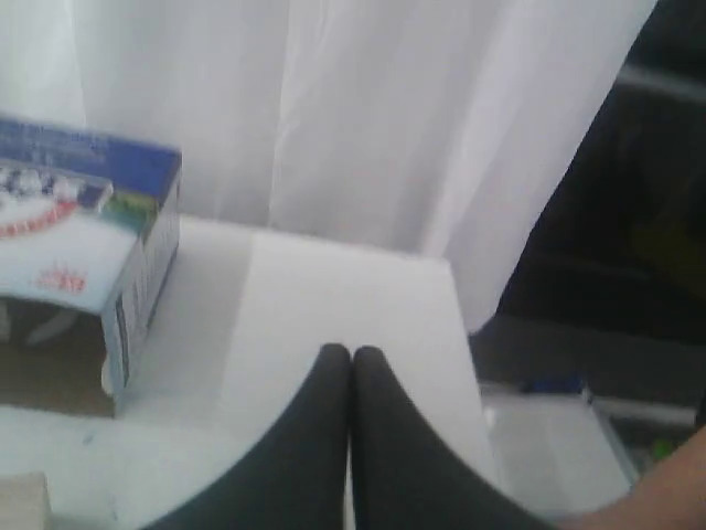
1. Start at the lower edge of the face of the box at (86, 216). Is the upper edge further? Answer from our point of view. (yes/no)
Yes.
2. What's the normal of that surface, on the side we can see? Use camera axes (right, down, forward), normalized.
x=0.22, y=-0.73, z=-0.65
